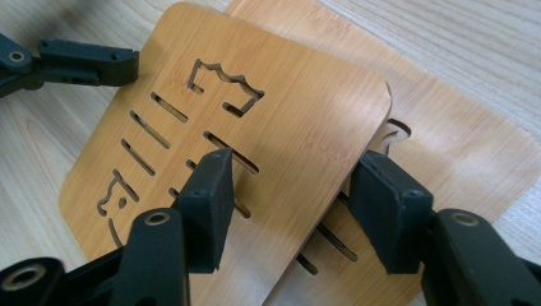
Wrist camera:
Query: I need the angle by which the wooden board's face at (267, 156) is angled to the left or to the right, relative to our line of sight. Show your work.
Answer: Normal (right, down, forward): (-0.39, -0.12, -0.91)
Result: To the left by 24 deg
